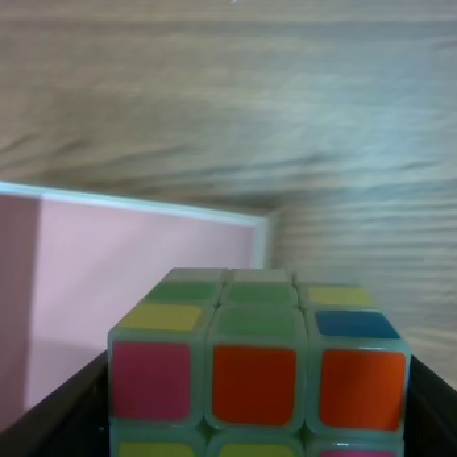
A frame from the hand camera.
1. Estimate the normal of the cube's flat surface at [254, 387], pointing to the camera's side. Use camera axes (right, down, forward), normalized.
(-0.08, 0.12, -0.99)
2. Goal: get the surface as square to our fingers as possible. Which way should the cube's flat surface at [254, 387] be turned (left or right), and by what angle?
turn it right by 1°
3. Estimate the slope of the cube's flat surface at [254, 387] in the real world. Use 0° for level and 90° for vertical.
7°
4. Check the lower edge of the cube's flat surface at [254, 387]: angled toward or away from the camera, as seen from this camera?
away from the camera
